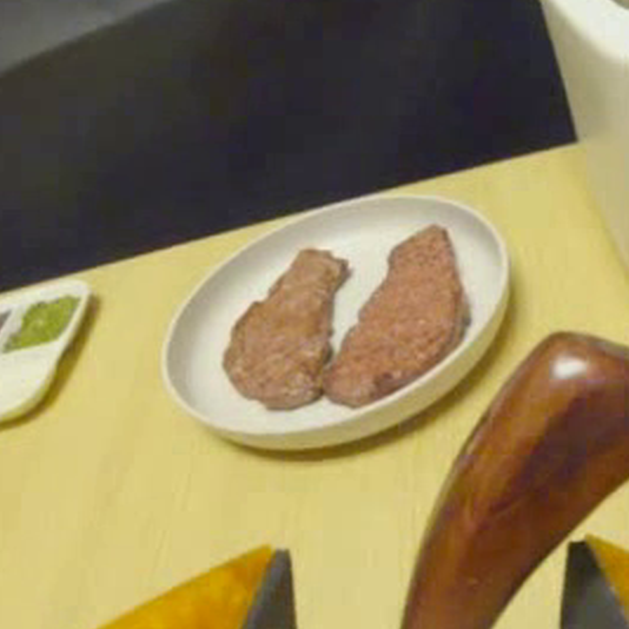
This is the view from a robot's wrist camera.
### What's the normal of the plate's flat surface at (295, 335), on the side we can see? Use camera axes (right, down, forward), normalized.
[-0.40, -0.72, -0.57]

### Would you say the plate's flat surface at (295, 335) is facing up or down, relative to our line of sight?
up

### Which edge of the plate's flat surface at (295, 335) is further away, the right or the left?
the left edge

